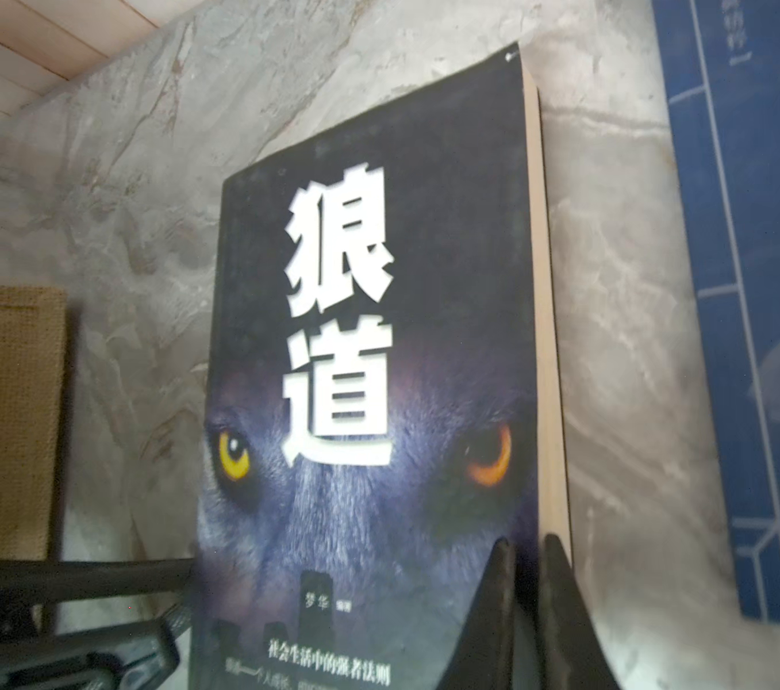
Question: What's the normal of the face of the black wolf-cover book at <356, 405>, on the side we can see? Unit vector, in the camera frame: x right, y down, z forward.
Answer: (-0.68, -0.11, -0.72)

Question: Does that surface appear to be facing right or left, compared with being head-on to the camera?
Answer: Left

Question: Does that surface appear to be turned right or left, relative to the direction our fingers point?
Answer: Left

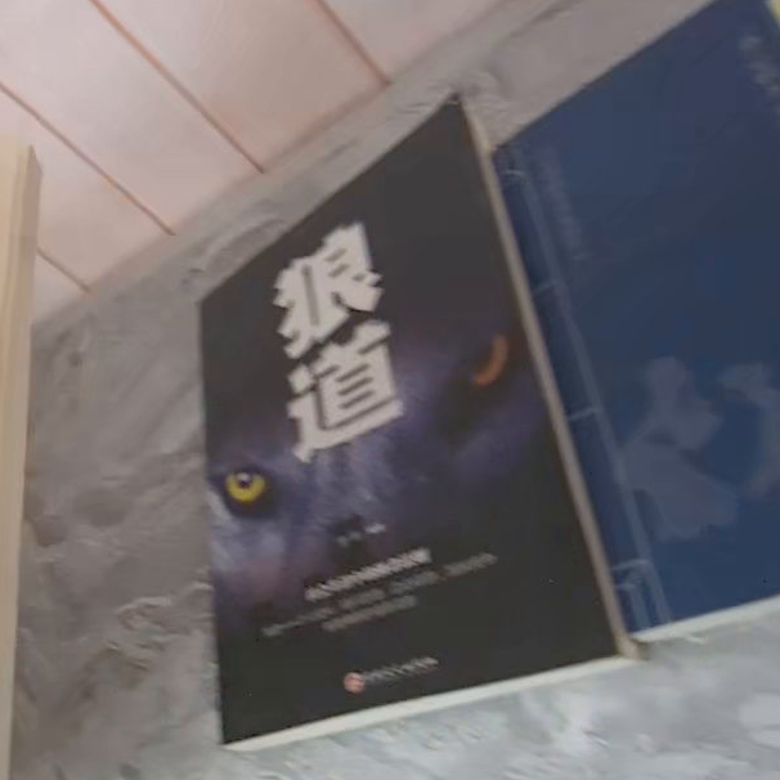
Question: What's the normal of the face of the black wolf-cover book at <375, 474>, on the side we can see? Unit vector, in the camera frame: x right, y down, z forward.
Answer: (-0.56, -0.39, -0.73)

